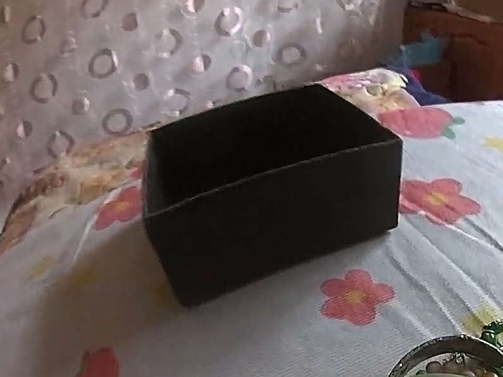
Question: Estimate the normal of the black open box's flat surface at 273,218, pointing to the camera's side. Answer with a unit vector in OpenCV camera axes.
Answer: (0.22, 0.45, -0.87)

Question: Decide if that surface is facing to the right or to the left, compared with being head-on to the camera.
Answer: right

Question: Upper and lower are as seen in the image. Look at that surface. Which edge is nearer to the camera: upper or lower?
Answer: upper

